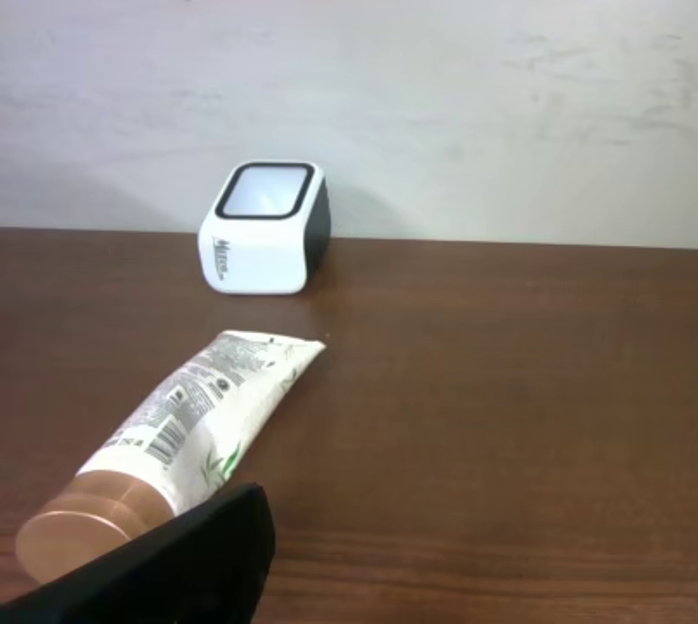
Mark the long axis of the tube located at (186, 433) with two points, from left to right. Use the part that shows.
(36, 579) and (297, 322)
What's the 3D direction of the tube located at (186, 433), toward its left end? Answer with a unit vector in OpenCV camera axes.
x=-0.25, y=0.33, z=-0.91
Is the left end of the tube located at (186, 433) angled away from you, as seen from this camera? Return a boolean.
False
